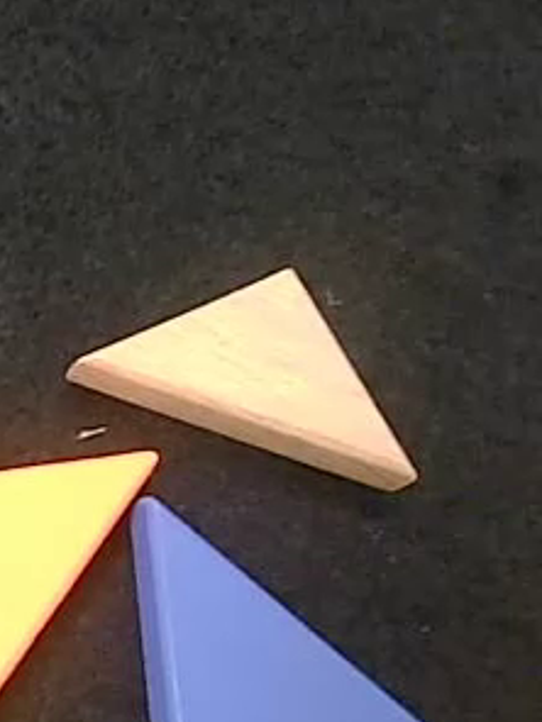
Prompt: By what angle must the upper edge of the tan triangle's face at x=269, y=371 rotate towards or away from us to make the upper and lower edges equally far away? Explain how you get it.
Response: Normal (right, down, forward): (0.33, -0.34, -0.88)
Result: Turn it 21 degrees towards us

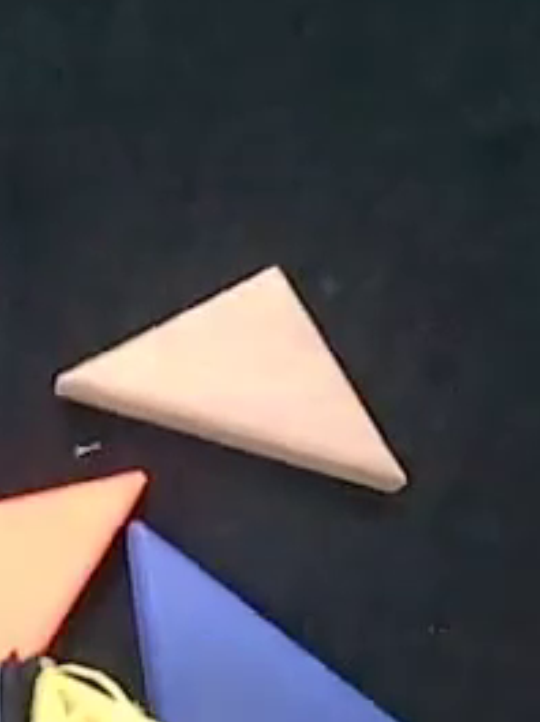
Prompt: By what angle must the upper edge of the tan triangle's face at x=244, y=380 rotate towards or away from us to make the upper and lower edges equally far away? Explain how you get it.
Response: Normal (right, down, forward): (0.17, -0.27, -0.95)
Result: Turn it 15 degrees towards us

